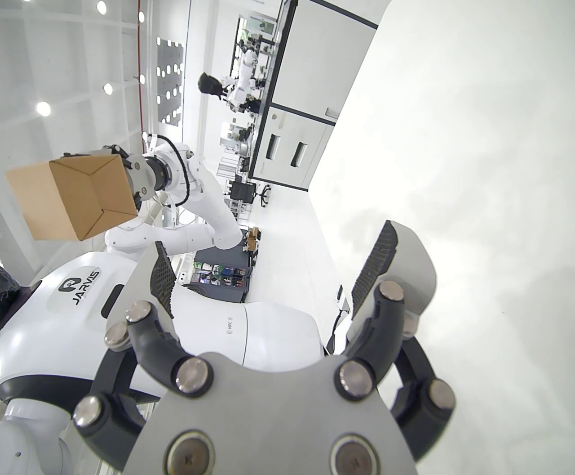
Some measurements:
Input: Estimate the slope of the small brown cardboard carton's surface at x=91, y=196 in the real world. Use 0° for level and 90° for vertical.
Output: 29°
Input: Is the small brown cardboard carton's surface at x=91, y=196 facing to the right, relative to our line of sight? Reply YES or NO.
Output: YES
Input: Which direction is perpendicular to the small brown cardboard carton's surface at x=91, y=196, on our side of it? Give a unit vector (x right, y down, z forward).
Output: (0.98, 0.02, -0.17)
